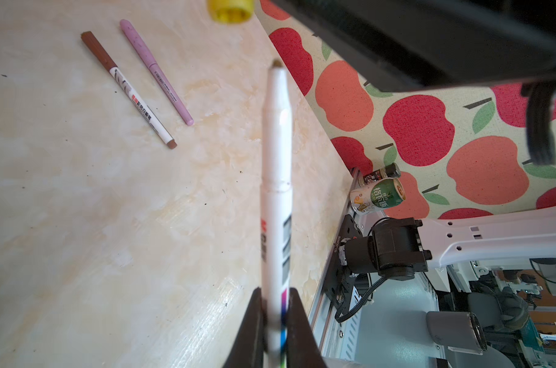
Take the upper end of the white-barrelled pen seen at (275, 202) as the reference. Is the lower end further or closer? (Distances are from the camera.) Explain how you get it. Ends: lower (274, 367); upper (277, 59)
Axis, upper to lower (right, down, forward): x=-0.01, y=0.95, z=0.32
Result: further
